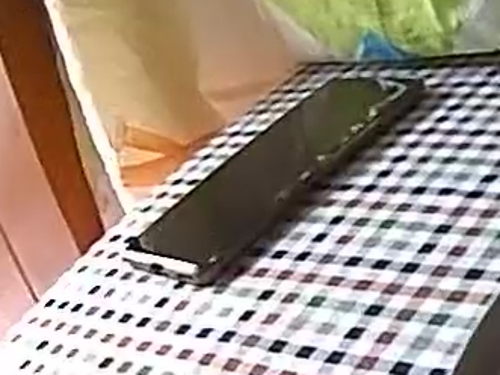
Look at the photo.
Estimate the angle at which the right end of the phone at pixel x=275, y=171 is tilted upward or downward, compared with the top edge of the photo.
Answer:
39 deg upward
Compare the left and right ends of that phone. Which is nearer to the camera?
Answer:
the left end
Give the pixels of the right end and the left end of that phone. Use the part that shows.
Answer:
x=414, y=67 and x=145, y=283
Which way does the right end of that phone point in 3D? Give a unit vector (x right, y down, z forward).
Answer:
[0.74, -0.54, 0.40]
